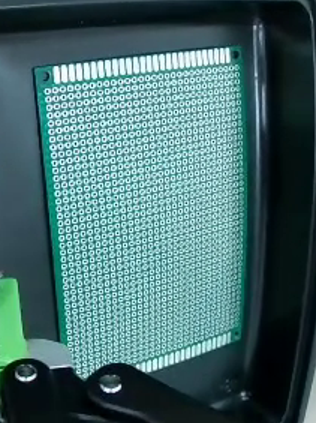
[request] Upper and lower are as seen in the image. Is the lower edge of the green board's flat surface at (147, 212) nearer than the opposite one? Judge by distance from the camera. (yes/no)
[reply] no
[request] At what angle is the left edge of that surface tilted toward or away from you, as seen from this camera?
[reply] toward by 31 degrees
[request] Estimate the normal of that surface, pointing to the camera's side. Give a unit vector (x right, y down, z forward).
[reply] x=0.51, y=0.26, z=-0.82
